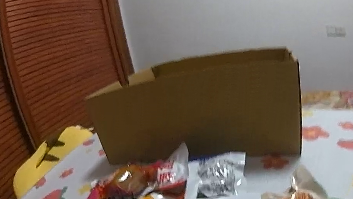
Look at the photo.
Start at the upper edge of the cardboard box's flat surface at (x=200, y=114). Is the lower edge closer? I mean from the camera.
Nope
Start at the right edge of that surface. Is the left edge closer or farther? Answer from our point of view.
Farther
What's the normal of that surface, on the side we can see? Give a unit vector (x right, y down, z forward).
(-0.34, 0.35, -0.87)
